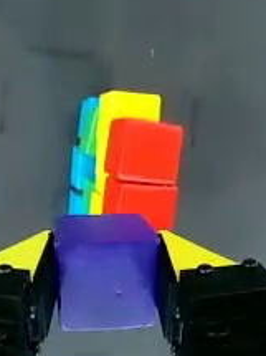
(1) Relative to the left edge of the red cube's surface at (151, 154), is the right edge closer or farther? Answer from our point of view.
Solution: farther
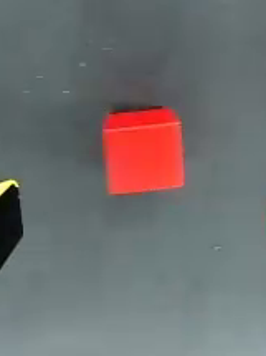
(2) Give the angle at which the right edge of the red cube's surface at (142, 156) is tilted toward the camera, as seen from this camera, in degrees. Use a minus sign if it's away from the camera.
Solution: -5
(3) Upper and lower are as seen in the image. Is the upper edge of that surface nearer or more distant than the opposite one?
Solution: nearer
